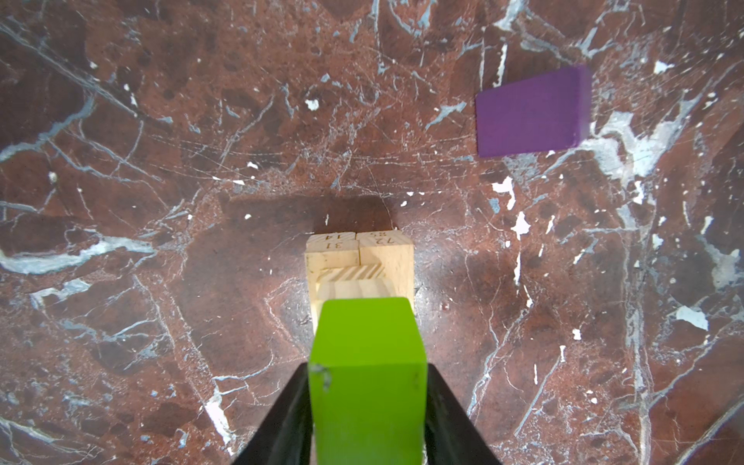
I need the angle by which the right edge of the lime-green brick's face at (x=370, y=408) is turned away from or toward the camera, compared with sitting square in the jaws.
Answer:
0°.
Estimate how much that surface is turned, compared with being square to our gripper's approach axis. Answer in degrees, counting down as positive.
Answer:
-12
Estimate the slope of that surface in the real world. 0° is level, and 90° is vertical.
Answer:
2°.
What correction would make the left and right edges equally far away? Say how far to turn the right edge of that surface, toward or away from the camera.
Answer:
Turn it toward the camera by 2°.
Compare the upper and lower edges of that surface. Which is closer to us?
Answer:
Upper.
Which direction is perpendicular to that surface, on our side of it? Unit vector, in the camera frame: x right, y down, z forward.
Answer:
(0.02, 0.25, -0.97)
